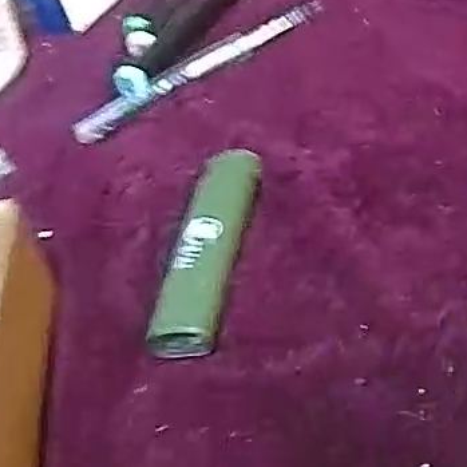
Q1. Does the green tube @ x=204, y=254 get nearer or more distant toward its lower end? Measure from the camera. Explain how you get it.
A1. Ends: lower x=174, y=363; upper x=240, y=147
Axis, upper to lower (right, down, forward): (-0.21, 0.70, -0.69)
Result: Nearer

